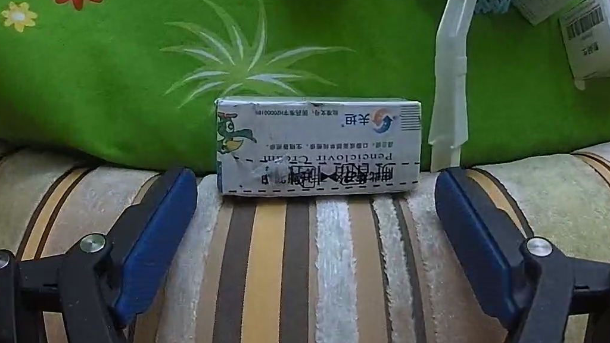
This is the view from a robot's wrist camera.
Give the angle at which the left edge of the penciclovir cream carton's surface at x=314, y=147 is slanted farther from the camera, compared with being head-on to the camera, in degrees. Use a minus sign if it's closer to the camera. -6
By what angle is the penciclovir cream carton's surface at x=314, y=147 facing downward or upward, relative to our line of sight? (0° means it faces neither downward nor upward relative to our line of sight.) down by 9 deg
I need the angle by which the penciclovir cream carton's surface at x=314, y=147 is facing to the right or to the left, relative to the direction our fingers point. right by 6 deg
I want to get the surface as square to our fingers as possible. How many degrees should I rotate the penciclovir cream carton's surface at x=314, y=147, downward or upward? turn it down by 18 deg
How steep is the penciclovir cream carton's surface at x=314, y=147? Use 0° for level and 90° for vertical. 13 deg
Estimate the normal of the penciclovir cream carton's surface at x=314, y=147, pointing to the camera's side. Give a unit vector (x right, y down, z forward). [0.08, 0.22, -0.97]
